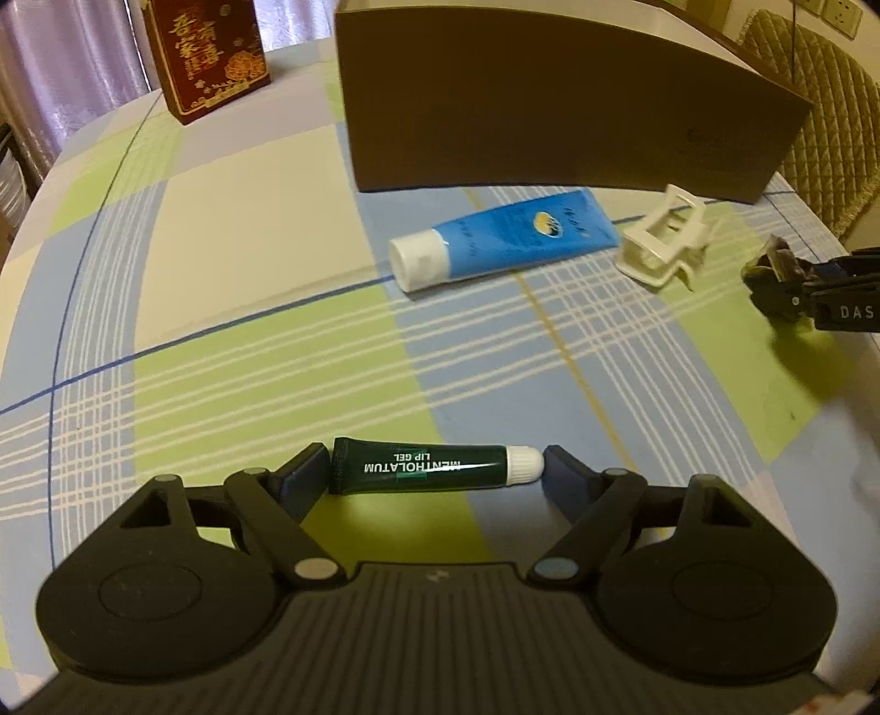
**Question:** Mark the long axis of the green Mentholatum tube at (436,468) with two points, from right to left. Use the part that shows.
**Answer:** (543,464) and (329,467)

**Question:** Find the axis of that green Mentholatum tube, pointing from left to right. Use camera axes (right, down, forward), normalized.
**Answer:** (1.00, -0.02, -0.02)

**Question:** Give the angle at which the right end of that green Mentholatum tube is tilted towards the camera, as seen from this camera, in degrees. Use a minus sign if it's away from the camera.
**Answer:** 2

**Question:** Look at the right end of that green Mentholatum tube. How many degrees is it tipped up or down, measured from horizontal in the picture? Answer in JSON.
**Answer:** {"direction": "up", "degrees": 1}

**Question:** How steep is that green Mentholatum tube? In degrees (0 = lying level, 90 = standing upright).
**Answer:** 3°.

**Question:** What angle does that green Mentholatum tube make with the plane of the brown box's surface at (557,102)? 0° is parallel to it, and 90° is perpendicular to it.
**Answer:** 6°.

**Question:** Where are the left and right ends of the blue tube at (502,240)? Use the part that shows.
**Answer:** (392,270) and (612,214)

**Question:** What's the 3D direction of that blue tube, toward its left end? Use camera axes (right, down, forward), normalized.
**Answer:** (-0.86, 0.35, -0.37)

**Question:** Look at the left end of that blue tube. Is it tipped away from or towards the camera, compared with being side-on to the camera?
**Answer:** Towards.

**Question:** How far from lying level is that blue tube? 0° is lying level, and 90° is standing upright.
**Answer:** 8°.

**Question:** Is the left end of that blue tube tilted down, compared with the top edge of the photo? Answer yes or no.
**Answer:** Yes.

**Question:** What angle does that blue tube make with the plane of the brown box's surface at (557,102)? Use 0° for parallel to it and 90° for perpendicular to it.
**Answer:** 22°.

